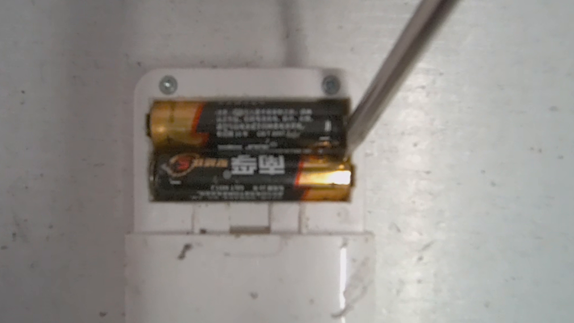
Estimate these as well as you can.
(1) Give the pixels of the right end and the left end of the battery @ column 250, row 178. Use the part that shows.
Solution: column 352, row 178 and column 150, row 179
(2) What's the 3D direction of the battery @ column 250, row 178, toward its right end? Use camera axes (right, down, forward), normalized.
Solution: (0.99, -0.01, 0.13)
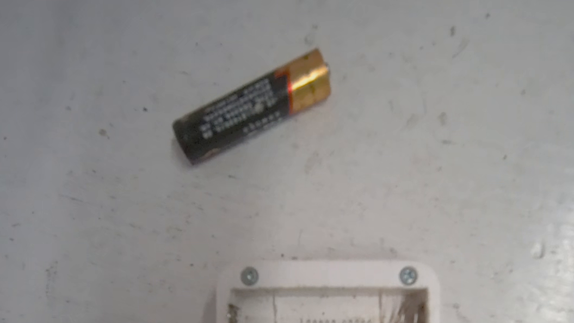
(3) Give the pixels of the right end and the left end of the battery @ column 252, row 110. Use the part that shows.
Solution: column 328, row 70 and column 180, row 148
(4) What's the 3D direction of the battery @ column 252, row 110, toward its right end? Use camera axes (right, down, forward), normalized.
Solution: (0.92, -0.40, 0.01)
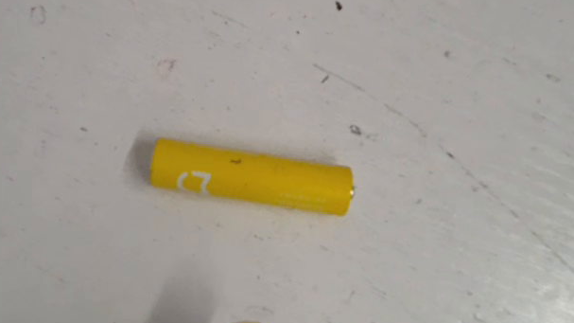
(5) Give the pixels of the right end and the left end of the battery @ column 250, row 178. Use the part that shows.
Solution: column 352, row 195 and column 151, row 162
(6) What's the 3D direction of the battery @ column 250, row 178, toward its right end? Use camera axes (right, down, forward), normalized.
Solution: (0.98, 0.14, 0.12)
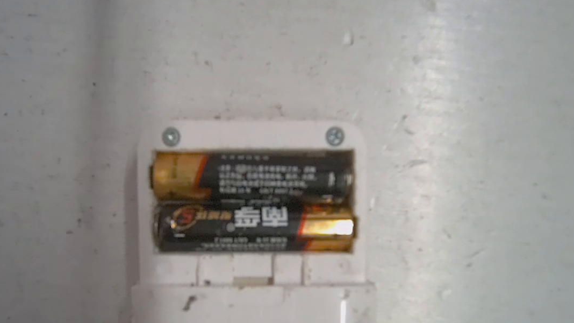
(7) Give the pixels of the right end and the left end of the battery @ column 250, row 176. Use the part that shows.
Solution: column 353, row 176 and column 150, row 177
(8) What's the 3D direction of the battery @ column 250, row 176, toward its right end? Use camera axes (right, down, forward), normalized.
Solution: (0.96, 0.00, 0.27)
